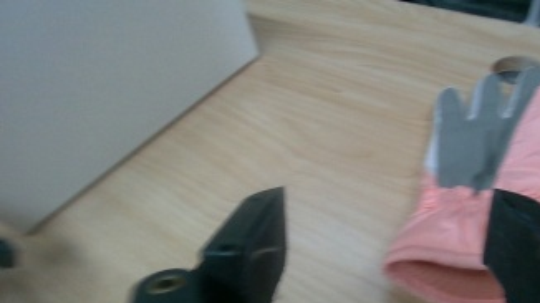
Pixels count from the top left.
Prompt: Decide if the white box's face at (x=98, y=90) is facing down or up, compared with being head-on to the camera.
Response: down

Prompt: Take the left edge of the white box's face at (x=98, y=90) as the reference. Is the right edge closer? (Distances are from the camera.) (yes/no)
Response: no

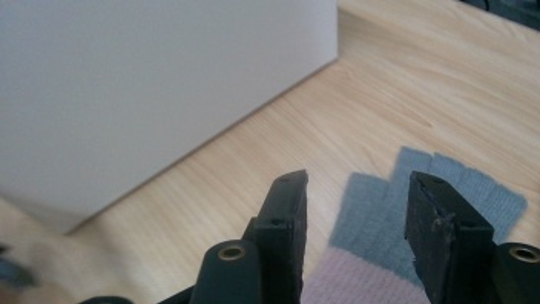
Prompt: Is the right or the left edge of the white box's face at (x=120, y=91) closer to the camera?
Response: the left edge

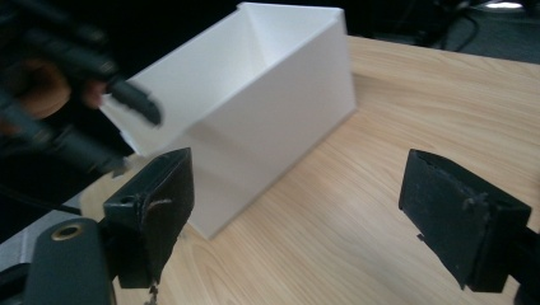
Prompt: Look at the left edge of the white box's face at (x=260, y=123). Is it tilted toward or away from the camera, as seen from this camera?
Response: toward the camera

